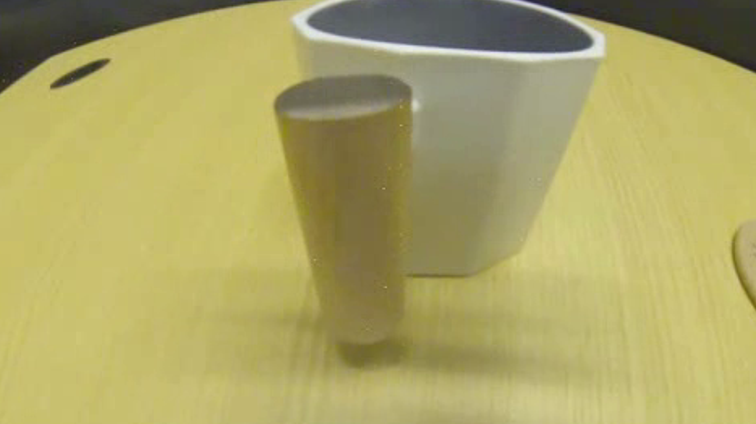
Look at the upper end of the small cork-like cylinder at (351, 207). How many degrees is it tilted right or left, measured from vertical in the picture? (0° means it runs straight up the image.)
Left by 8 degrees
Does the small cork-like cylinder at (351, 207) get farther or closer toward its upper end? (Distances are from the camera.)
Closer
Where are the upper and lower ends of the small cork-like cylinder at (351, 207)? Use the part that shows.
(333, 76) and (370, 343)
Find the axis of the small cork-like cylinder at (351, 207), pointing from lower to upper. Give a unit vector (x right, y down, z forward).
[-0.05, -0.75, -0.66]
